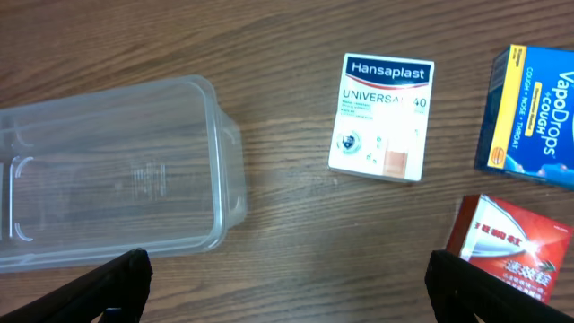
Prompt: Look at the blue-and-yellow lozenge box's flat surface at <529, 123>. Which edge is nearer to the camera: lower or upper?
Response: The lower edge.

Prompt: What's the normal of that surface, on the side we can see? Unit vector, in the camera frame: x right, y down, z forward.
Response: [-0.19, -0.12, -0.97]

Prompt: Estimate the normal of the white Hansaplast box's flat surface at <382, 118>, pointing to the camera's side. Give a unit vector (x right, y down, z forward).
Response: [-0.13, -0.12, -0.98]

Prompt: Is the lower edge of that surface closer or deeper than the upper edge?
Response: Closer.

